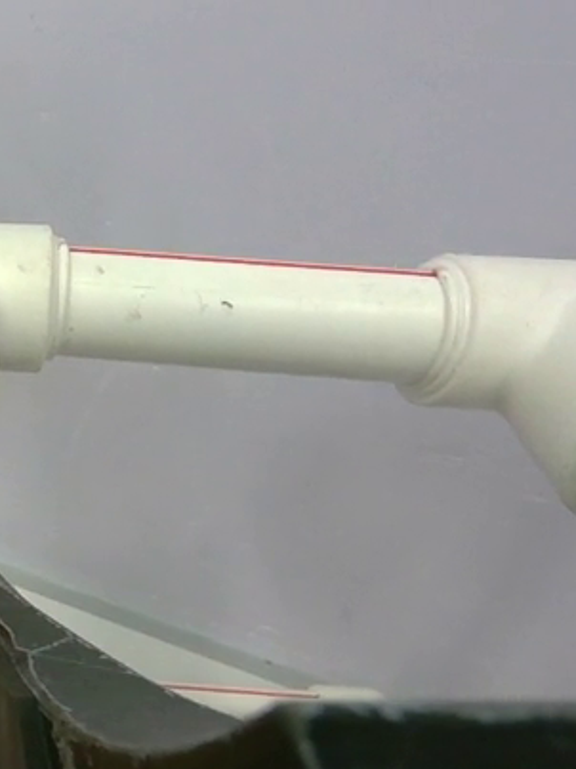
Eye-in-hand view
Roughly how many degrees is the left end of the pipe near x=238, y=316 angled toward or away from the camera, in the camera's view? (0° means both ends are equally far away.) Toward the camera by 18°
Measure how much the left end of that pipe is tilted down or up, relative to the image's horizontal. Up by 4°
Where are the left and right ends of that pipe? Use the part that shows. x=63, y=304 and x=443, y=330
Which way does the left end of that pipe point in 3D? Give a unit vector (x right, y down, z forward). x=-0.93, y=-0.10, z=-0.36
